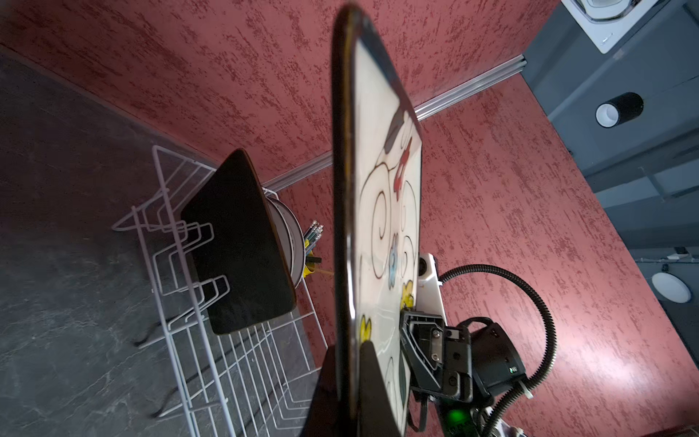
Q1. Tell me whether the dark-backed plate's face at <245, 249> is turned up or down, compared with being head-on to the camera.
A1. Down.

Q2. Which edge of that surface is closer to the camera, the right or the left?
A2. The right edge.

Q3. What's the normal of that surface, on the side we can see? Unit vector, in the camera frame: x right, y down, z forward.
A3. (-0.54, 0.14, -0.83)

